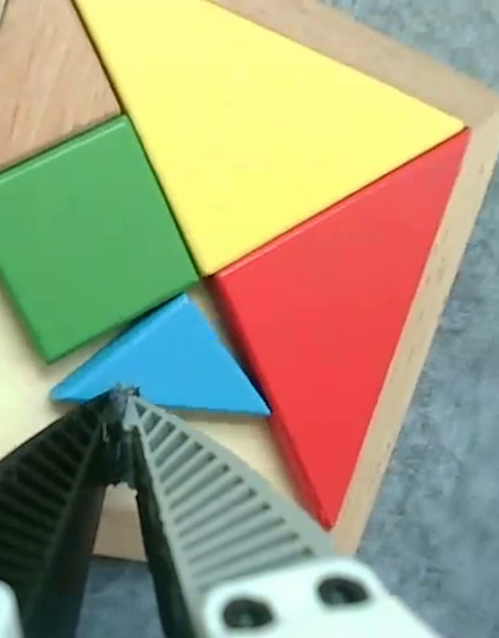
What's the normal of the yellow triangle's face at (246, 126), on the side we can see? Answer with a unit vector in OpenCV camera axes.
[0.43, 0.13, -0.89]

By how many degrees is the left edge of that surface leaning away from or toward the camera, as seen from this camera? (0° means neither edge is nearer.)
Toward the camera by 25 degrees.

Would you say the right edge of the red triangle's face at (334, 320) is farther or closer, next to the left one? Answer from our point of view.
Farther.

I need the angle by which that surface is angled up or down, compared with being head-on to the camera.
Down by 12 degrees.

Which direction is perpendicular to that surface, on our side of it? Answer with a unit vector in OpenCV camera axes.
[0.45, 0.17, -0.88]

